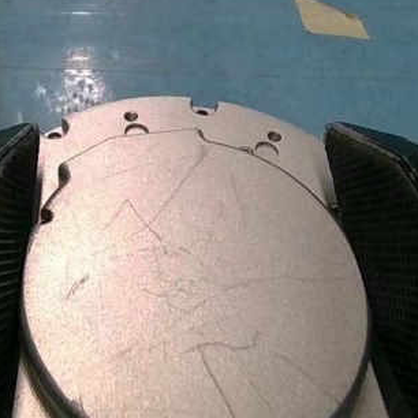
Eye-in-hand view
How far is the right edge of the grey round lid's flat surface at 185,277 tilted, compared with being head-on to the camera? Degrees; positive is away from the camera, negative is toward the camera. 6
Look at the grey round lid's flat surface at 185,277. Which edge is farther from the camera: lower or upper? Upper
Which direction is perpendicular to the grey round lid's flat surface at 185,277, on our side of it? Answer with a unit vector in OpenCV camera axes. (0.13, -0.58, -0.81)
